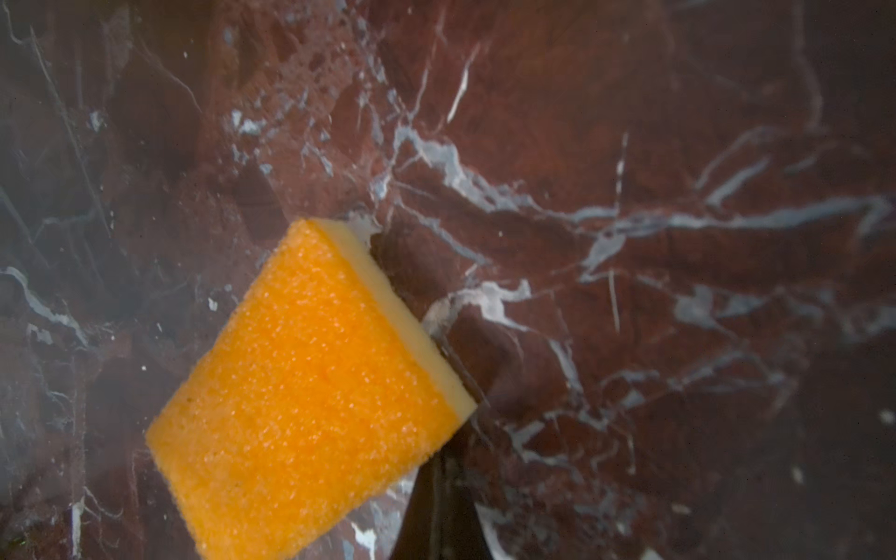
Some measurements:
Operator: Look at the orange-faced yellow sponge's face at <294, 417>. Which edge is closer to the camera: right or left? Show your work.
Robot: Normal (right, down, forward): [-0.35, 0.01, -0.94]
Result: right
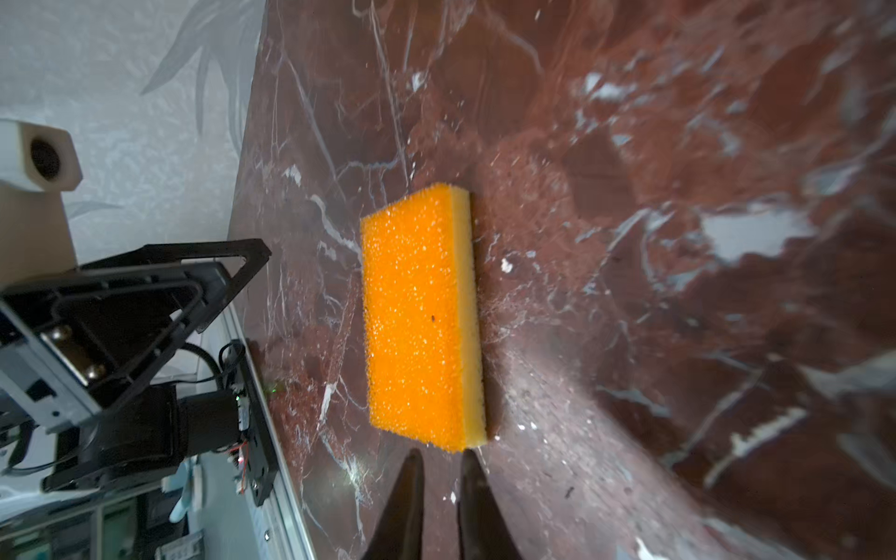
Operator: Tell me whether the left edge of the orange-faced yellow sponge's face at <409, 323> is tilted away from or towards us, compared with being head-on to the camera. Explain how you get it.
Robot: Normal (right, down, forward): [-0.68, -0.04, -0.73]
Result: away
